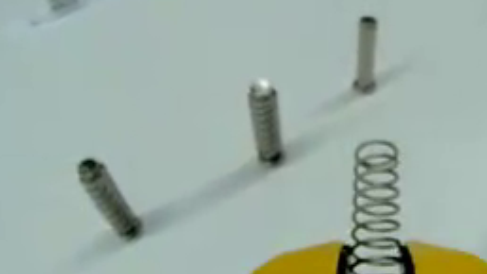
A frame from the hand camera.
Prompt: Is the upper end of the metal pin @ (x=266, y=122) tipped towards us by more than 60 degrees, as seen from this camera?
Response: no

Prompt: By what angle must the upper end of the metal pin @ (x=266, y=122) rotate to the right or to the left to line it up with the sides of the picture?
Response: turn it 7 degrees right

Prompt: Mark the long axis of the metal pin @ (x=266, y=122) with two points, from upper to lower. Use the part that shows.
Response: (x=261, y=80) and (x=271, y=164)

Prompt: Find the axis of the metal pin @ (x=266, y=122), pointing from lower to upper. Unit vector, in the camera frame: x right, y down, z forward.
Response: x=-0.13, y=-0.68, z=-0.72

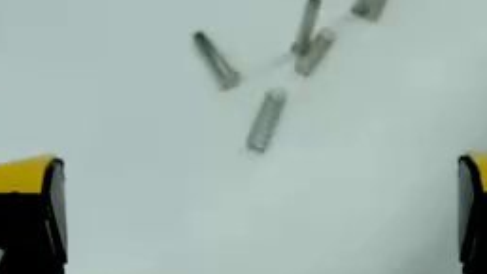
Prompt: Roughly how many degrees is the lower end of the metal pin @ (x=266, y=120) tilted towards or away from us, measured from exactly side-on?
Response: 32 degrees towards

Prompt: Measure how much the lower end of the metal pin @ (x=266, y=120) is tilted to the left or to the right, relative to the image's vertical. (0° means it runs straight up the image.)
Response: 21 degrees left

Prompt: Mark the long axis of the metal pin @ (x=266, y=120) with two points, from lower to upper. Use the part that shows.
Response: (x=254, y=151) and (x=278, y=89)

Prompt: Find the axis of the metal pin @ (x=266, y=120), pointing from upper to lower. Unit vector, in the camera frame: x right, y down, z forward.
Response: x=-0.34, y=0.81, z=-0.48

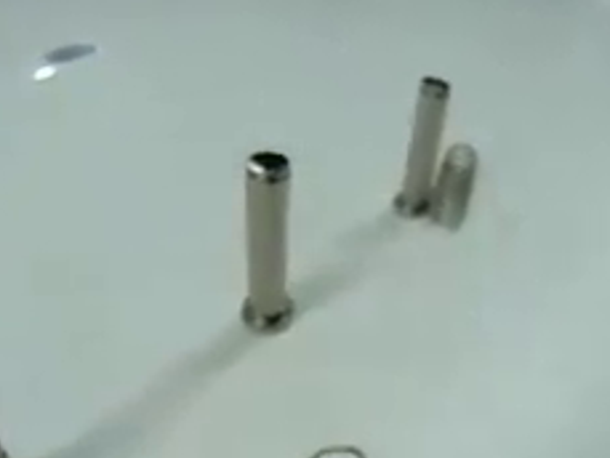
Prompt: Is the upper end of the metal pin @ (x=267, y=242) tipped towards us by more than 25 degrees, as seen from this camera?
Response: yes

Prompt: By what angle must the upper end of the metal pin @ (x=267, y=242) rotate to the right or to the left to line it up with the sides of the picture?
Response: 0 degrees

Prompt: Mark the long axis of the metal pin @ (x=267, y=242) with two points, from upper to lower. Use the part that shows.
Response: (x=267, y=153) and (x=268, y=331)

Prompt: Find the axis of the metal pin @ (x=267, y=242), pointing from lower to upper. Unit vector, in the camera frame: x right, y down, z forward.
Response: x=0.04, y=-0.80, z=-0.60

